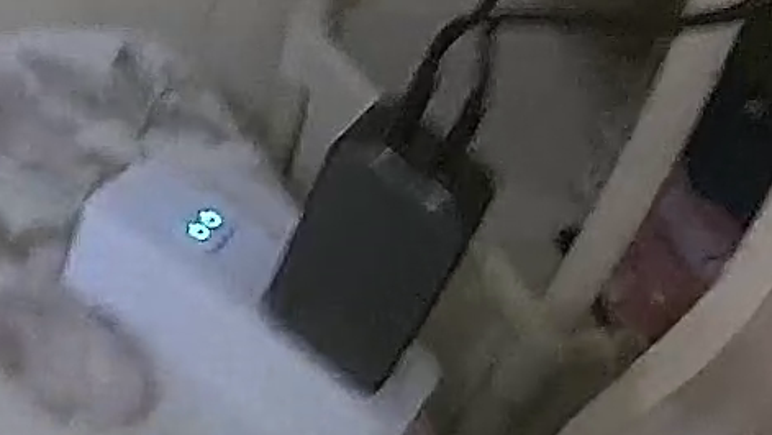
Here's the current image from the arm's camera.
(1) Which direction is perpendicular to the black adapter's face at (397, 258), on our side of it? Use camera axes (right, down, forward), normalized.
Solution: x=-0.27, y=0.43, z=-0.86
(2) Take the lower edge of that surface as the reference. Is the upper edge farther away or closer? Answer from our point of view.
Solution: Closer
